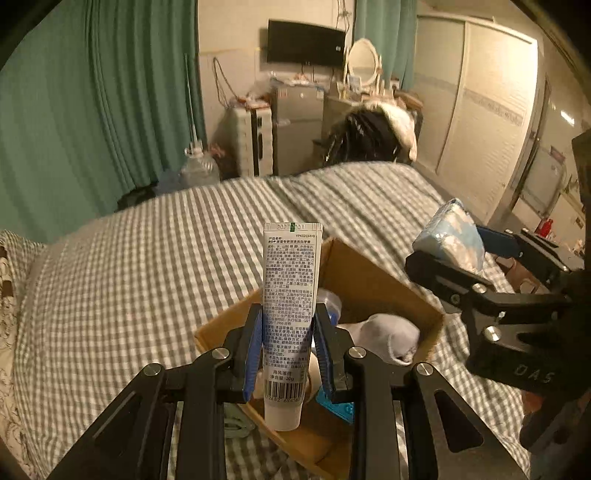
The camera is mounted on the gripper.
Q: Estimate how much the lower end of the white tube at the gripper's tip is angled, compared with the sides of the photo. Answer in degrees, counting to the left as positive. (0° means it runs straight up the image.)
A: 4
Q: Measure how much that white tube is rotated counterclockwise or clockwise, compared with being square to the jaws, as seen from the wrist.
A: Clockwise by 3°
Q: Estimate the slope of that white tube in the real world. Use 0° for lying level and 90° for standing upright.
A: 35°
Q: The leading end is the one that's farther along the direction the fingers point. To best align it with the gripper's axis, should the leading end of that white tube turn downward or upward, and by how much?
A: Turn it downward by 71°
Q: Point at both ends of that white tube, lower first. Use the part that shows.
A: (281,430) and (294,222)
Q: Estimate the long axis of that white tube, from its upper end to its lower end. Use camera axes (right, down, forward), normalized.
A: x=-0.05, y=0.99, z=-0.12
